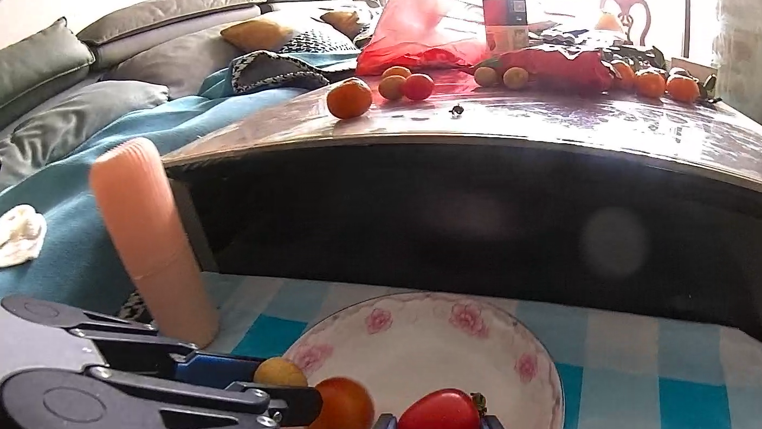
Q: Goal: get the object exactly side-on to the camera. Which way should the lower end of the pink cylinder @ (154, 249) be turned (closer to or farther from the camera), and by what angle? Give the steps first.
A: Ends: lower (203, 348); upper (117, 146)
Axis, upper to lower (right, down, forward): x=0.11, y=0.89, z=0.44
Result: Turn it closer to the camera by 22 degrees
